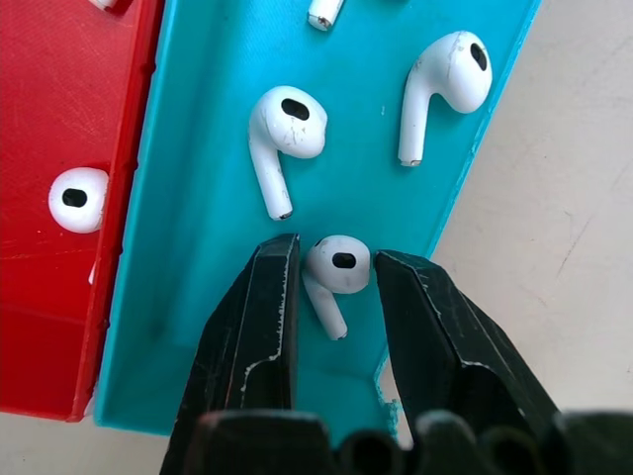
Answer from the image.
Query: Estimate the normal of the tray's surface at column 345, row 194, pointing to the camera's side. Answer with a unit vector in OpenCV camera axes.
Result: (0.10, 0.30, -0.95)
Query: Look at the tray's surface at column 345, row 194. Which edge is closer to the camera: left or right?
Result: the left edge
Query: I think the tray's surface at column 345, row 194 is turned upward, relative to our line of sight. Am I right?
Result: no
